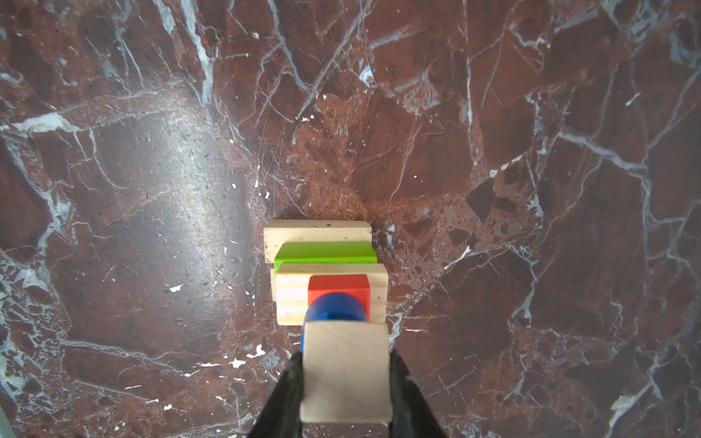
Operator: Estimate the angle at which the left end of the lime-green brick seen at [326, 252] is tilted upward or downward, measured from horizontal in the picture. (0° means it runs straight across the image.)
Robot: down by 2 degrees
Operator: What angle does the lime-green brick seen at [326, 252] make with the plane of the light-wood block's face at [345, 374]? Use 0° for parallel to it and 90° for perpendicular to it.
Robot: 1 degree
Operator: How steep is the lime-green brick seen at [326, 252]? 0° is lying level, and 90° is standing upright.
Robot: 2 degrees
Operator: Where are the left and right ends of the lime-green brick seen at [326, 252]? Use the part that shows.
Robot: [274, 253] and [376, 250]
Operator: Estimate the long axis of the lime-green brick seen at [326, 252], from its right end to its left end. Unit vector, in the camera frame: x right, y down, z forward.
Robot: [-0.99, 0.02, -0.10]
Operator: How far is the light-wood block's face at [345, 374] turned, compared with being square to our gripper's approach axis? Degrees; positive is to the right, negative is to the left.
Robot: 3
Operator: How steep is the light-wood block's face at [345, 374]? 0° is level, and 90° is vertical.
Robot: 32 degrees
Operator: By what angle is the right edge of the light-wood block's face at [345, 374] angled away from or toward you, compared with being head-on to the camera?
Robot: away by 4 degrees
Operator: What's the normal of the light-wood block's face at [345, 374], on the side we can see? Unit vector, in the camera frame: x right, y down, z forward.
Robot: [0.08, -0.31, -0.95]
